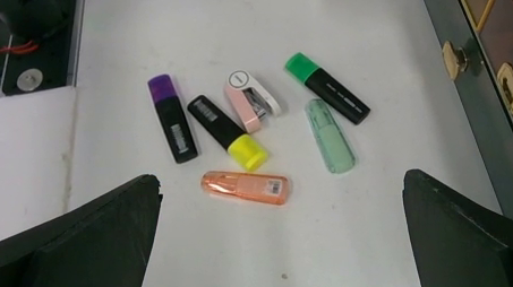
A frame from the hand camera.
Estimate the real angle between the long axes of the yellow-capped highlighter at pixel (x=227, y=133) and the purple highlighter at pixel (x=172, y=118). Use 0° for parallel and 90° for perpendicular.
19°
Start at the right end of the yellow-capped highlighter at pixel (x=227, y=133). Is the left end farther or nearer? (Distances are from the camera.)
Farther
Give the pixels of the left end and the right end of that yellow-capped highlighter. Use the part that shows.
(x=193, y=99) and (x=260, y=165)
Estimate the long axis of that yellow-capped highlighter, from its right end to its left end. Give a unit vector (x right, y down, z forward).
[-0.65, -0.62, 0.44]
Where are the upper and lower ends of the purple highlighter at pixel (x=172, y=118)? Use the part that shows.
(x=156, y=76) and (x=188, y=160)
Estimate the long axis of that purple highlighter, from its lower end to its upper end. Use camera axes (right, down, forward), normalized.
[-0.38, -0.83, 0.41]
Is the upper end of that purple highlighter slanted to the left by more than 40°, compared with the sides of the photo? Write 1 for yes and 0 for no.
0
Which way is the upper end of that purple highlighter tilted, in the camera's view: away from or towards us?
Away
